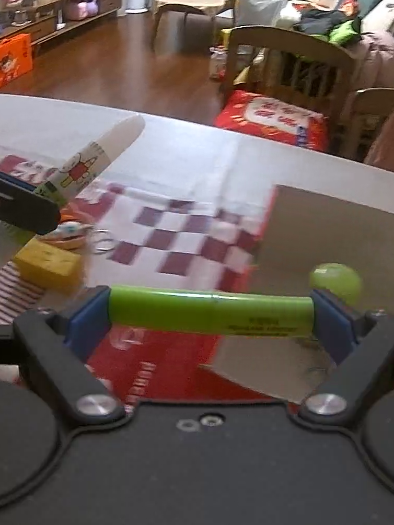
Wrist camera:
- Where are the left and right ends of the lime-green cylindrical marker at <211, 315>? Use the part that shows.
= <108, 305> and <313, 319>
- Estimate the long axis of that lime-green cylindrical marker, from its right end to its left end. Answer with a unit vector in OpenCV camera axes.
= [-1.00, -0.07, 0.00]
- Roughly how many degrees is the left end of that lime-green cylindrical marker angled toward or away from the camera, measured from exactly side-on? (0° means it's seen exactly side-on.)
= toward the camera by 3°
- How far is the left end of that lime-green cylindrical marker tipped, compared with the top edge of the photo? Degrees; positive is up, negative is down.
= 4
